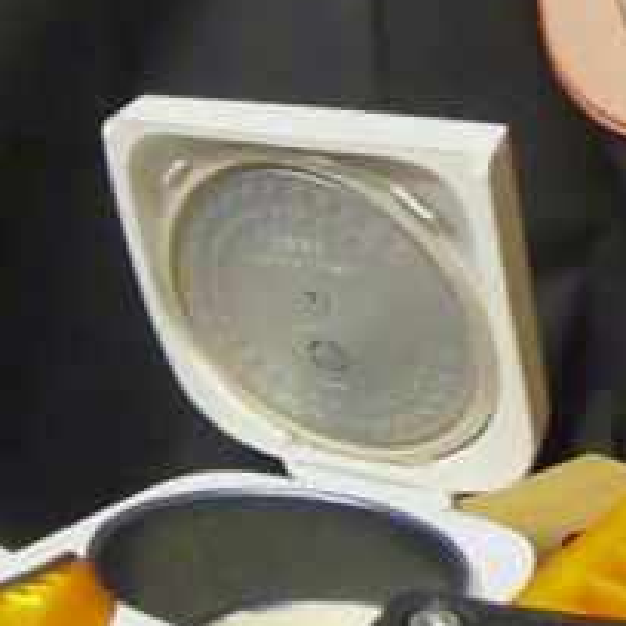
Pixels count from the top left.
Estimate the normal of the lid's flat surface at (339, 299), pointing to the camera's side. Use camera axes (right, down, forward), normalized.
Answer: x=-0.42, y=0.43, z=-0.80
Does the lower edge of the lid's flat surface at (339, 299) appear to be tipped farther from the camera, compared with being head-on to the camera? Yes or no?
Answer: Yes.
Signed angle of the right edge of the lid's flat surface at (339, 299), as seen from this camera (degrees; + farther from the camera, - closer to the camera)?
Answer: -26
